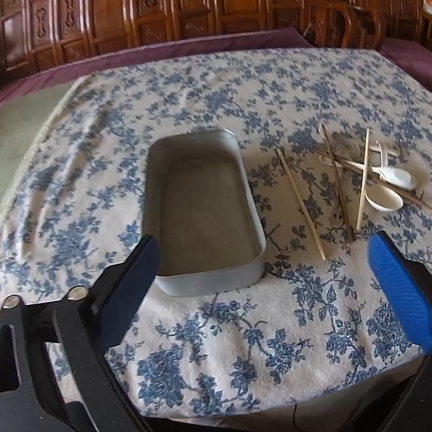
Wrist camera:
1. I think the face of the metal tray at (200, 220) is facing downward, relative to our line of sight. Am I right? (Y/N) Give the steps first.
Normal (right, down, forward): (-0.12, -0.58, -0.81)
Result: N
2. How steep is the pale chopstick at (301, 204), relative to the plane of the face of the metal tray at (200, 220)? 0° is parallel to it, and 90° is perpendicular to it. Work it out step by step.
Ends: upper (277, 148); lower (325, 259)
Axis, lower to upper (right, down, forward): (-0.13, -0.79, 0.60)
Other normal: (-0.12, -0.58, -0.81)
Result: 1 degree
